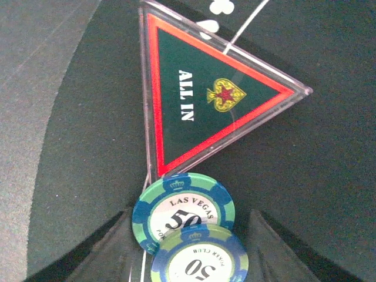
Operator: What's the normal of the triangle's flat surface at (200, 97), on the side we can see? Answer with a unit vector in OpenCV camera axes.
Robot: x=0.00, y=0.09, z=-1.00
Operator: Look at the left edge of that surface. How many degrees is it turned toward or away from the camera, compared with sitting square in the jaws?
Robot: Toward by 1°.
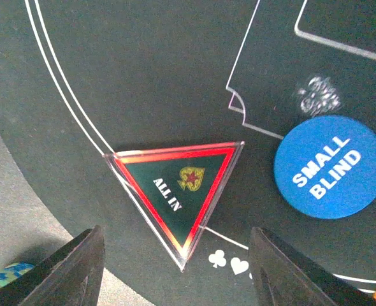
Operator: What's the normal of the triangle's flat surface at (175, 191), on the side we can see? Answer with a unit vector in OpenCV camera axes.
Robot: x=-0.06, y=0.03, z=-1.00
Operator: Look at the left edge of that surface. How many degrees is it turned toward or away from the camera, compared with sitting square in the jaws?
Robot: Away by 6°.
